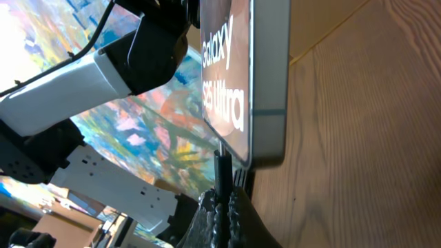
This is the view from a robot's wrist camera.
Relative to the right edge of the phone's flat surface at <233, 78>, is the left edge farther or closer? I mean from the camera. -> Farther
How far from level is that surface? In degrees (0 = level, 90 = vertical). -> 35 degrees
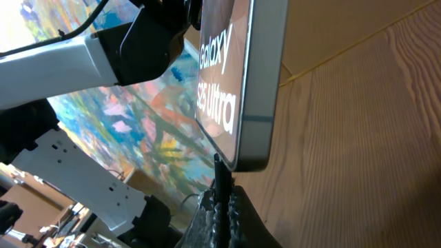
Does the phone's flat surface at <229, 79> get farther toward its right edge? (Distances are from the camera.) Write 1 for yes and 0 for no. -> 0
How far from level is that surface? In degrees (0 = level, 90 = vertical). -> 40 degrees
